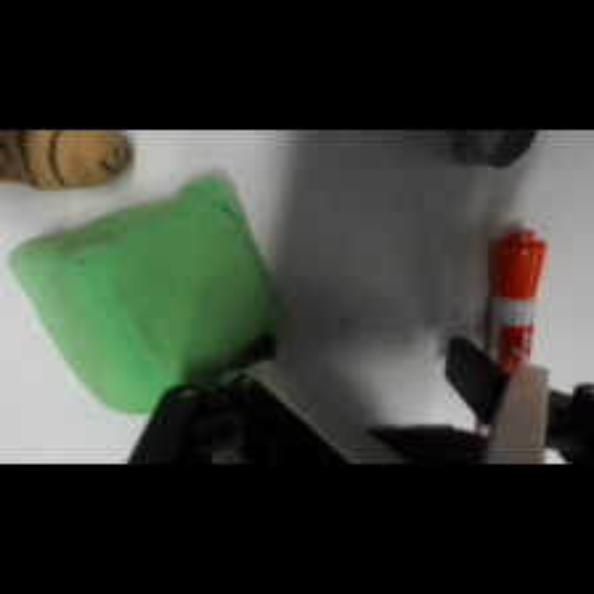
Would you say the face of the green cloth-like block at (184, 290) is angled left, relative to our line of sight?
no

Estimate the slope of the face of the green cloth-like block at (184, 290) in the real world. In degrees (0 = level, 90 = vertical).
38°

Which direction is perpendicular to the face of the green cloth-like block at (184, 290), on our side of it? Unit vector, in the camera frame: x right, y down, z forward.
[0.59, 0.09, -0.80]

